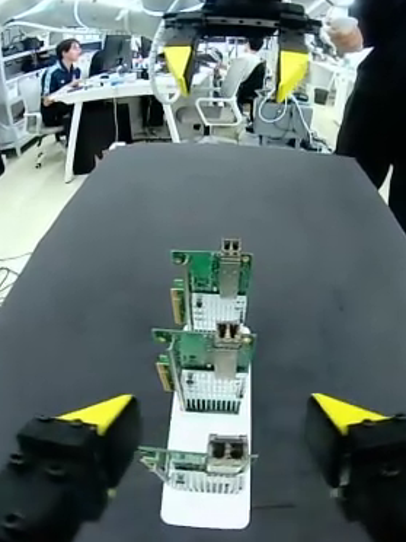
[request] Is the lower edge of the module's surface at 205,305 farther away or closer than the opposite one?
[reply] farther away
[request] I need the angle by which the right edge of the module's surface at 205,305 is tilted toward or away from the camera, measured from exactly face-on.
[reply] 11 deg toward
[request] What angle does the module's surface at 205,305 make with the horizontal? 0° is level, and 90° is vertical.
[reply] 83 deg
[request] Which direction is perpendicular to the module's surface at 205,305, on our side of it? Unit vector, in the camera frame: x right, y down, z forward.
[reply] (-0.15, 0.60, -0.78)
